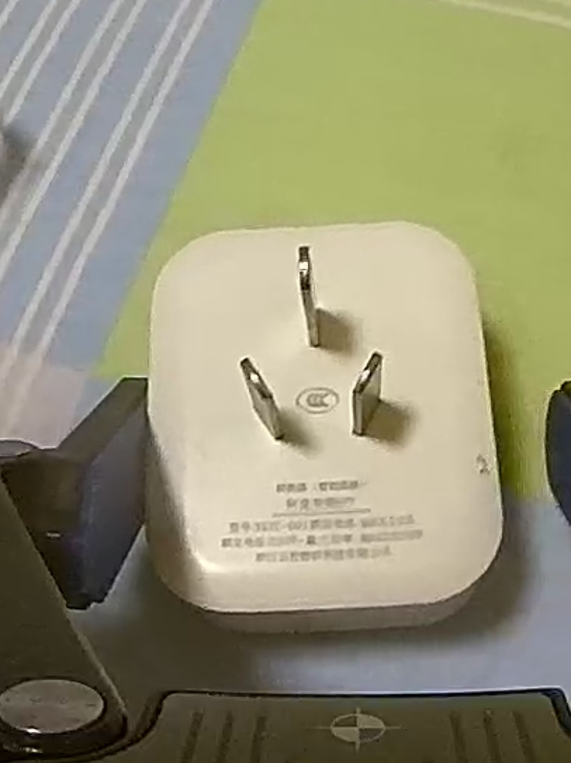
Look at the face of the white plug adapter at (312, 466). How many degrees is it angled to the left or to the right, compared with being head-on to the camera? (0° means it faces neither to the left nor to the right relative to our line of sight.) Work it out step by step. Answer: Normal (right, down, forward): x=-0.08, y=-0.38, z=-0.92
Result: Left by 3 degrees.
